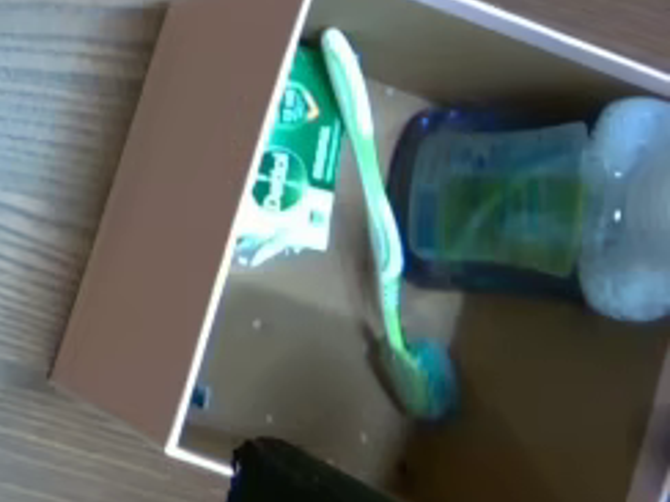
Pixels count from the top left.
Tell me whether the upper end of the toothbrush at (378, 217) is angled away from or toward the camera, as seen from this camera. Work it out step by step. Ends: upper (336, 26); lower (423, 421)
Axis, lower to upper (right, down, forward): x=-0.16, y=-0.89, z=-0.42
Result: toward
